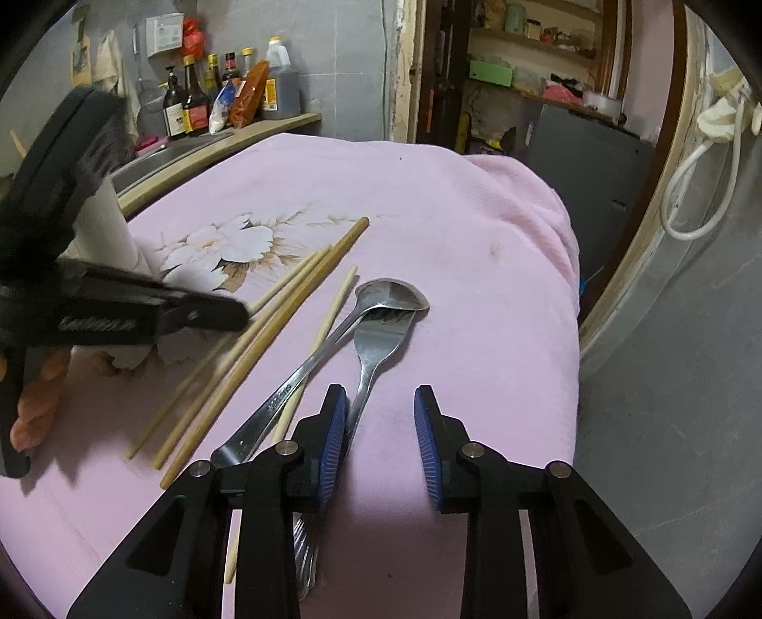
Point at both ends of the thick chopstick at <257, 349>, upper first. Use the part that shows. <368, 219> and <163, 488>
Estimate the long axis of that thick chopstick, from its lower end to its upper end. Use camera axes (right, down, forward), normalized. [0.39, -0.68, 0.62]
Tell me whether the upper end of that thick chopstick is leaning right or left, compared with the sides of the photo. Right
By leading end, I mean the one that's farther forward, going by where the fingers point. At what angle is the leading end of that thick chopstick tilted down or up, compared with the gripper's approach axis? 35 degrees up
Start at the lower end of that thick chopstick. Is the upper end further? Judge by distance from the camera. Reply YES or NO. YES
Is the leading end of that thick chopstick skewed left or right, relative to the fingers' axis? Right
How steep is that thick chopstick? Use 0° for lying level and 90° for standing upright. 1 degree
